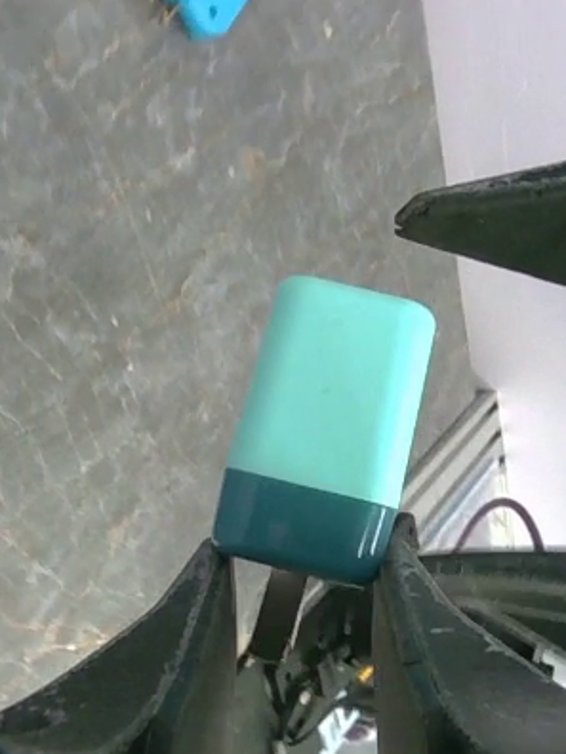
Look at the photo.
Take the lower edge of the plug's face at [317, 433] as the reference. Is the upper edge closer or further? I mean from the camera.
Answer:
further
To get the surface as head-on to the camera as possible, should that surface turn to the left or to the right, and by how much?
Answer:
turn it right by 3°
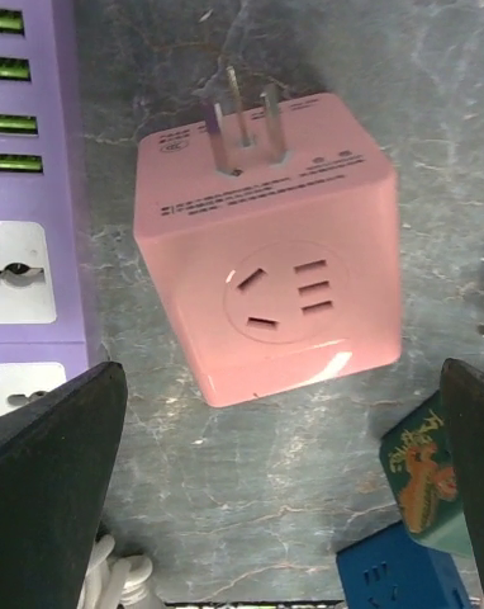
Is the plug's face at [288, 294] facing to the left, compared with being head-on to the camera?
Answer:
no
